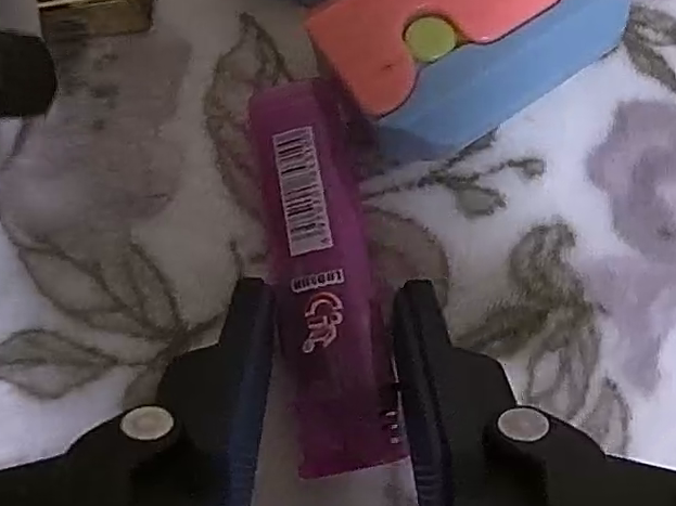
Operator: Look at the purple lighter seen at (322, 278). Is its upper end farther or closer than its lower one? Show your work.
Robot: Ends: upper (287, 83); lower (358, 470)
Axis, lower to upper (right, down, forward): [-0.18, -0.95, 0.25]
Result: Farther
